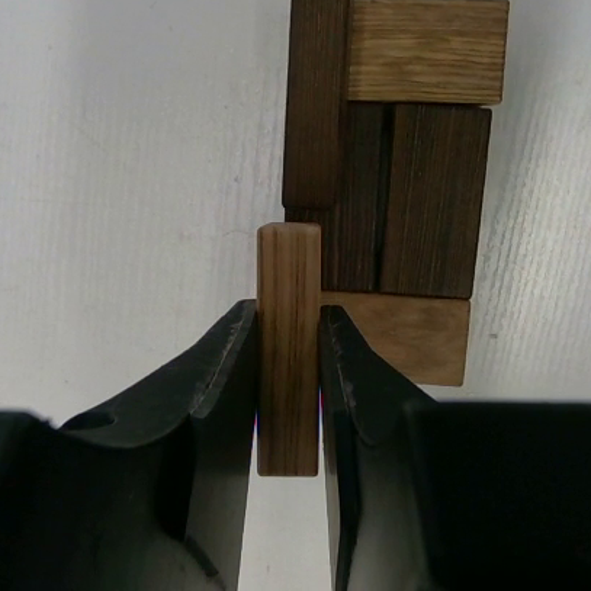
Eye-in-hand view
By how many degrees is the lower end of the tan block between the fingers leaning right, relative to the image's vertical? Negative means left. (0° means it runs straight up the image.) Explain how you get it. Ends: lower (293,477); upper (286,223)
Result: 2
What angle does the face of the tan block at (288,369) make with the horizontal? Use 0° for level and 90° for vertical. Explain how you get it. Normal (right, down, forward): x=0.00, y=0.13, z=-0.99
Up: x=-0.12, y=0.27, z=-0.96
Result: 11°.
